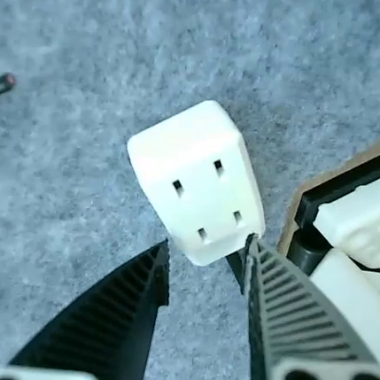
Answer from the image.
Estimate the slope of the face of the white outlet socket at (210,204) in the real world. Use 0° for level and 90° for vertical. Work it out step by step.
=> Normal (right, down, forward): (0.25, 0.56, -0.79)
Up: (0.23, 0.51, -0.83)
Result: 4°.
